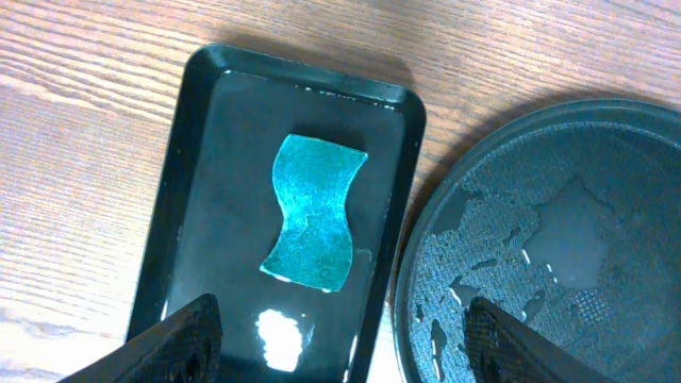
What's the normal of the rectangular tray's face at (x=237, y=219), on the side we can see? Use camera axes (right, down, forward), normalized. x=0.02, y=0.01, z=-1.00
